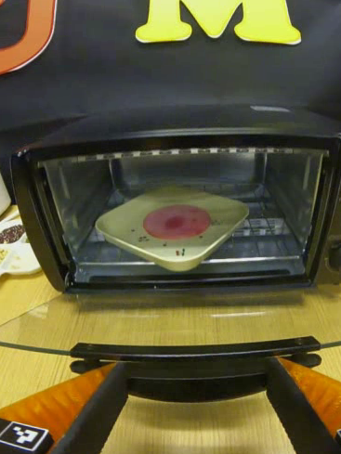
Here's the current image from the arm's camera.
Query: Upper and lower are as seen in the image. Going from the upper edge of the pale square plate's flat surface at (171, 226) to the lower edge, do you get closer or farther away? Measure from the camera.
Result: closer
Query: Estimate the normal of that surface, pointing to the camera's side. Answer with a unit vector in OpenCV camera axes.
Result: (-0.07, -0.83, -0.55)
